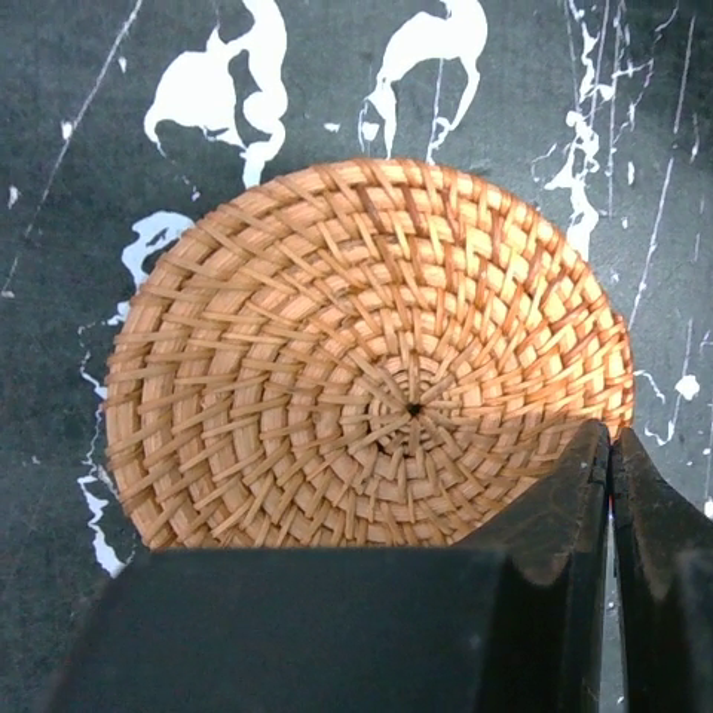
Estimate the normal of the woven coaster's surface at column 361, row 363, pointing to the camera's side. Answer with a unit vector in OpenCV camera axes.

(0.01, 0.15, -0.99)

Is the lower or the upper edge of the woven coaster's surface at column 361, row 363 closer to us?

upper

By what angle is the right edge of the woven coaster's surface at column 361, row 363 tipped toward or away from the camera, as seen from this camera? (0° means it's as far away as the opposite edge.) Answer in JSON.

{"direction": "away", "degrees": 1}

